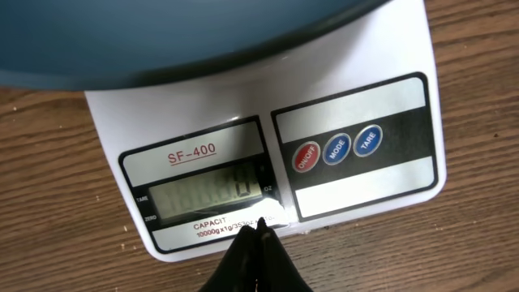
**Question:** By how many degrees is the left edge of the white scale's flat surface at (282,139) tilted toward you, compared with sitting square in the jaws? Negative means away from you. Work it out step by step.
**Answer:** Normal (right, down, forward): [-0.01, 0.23, -0.97]
Line between the fingertips: [1.00, 0.01, 0.00]
Result: 0

